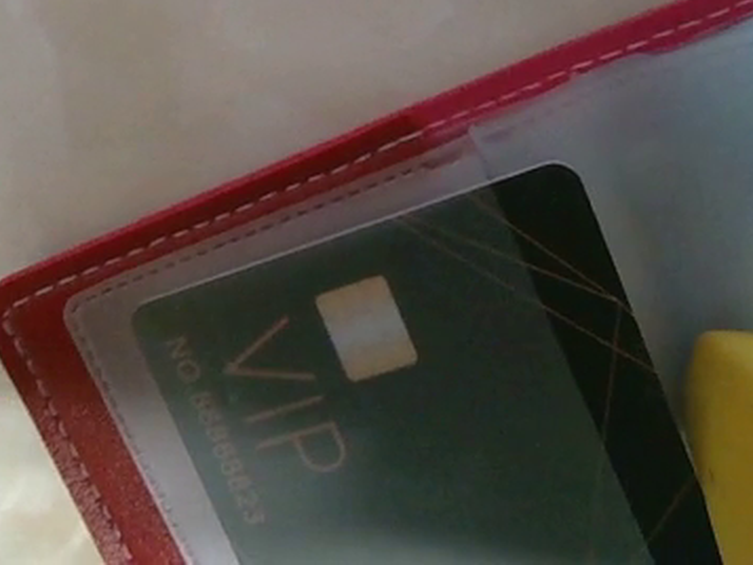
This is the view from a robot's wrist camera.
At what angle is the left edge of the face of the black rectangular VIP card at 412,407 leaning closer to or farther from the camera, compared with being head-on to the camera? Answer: 1° farther
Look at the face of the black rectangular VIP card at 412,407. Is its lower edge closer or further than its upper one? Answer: Further
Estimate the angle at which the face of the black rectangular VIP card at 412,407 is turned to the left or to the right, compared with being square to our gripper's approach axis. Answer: 6° left
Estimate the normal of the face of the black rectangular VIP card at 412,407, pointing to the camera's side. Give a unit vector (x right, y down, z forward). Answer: x=-0.04, y=0.39, z=-0.92
